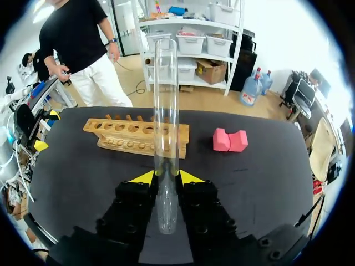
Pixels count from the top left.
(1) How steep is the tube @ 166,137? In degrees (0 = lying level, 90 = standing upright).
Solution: 34°
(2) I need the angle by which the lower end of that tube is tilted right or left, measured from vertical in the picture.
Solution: 0°
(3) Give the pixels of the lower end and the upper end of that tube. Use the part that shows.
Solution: 167,234 and 167,39
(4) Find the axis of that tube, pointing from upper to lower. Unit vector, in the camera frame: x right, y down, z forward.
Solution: x=0.00, y=1.00, z=0.02
